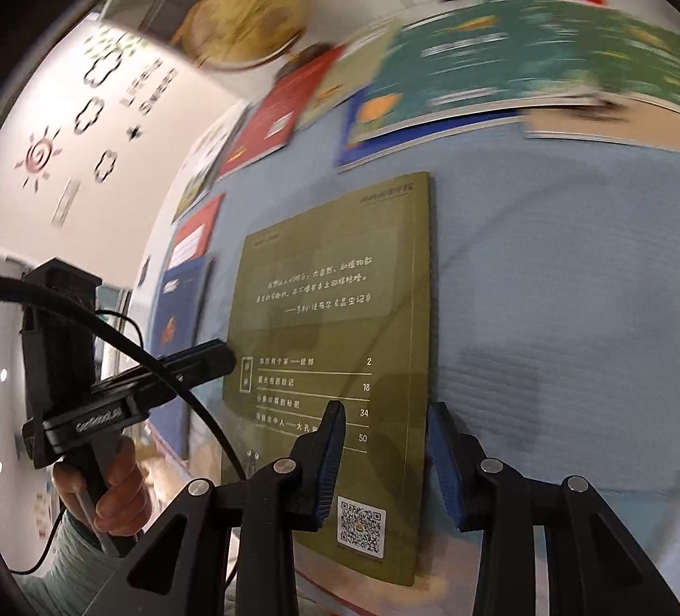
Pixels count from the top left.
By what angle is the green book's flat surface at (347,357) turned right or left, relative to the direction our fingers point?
36 deg left.

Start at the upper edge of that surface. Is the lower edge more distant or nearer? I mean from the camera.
Nearer.

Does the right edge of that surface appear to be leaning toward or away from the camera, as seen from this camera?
Toward.

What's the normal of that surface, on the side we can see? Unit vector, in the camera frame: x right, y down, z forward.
x=-0.64, y=-0.27, z=-0.72

